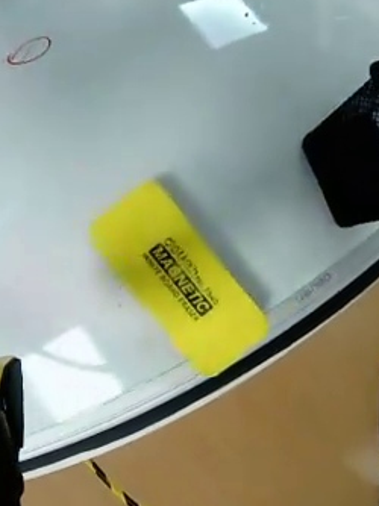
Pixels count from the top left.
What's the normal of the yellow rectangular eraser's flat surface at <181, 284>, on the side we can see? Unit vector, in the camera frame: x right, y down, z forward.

(0.04, -0.03, -1.00)

